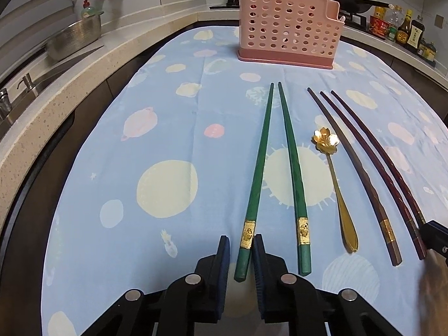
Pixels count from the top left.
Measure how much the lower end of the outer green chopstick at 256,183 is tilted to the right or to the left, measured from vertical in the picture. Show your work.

Ends: lower 238,282; upper 272,84
Result: 10° left

